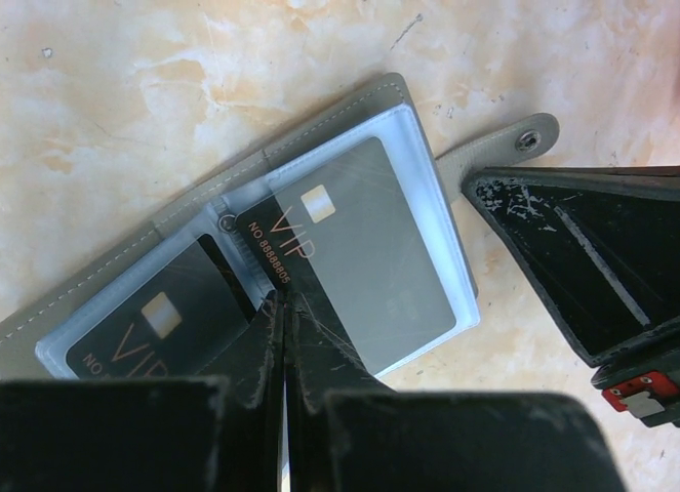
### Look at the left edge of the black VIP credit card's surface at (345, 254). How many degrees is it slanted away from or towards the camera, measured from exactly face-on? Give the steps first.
Normal (right, down, forward): (0.40, 0.22, -0.89)
Result: towards by 25 degrees

